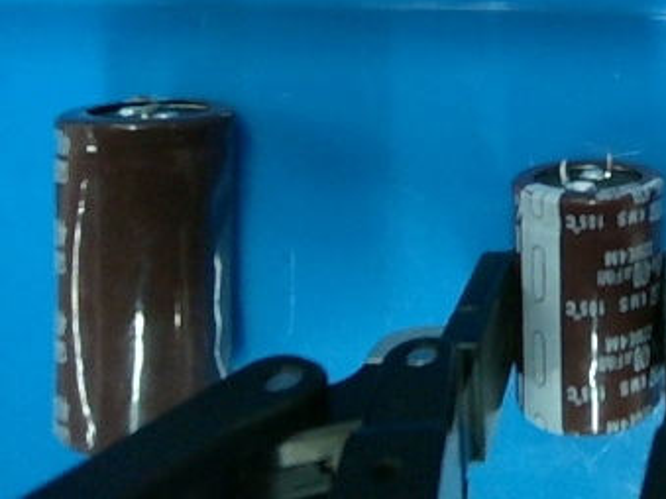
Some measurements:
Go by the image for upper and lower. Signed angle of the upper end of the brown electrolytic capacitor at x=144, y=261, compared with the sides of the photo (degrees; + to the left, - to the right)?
-1
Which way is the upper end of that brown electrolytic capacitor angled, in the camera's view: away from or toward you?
Toward.
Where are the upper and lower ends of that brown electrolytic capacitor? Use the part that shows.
x=145, y=99 and x=142, y=440
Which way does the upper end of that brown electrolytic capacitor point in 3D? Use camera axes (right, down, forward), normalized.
(-0.03, -0.95, -0.30)
